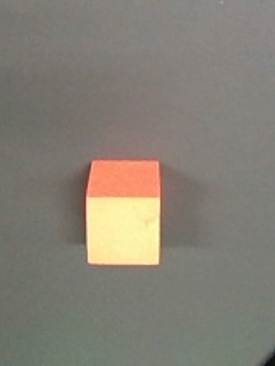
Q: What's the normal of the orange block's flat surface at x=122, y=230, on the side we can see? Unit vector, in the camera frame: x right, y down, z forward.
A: x=-0.04, y=0.48, z=-0.88
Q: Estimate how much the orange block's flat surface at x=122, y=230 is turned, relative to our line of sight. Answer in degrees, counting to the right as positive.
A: -4
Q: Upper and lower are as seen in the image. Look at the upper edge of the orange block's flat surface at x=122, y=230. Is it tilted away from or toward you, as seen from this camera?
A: Toward.
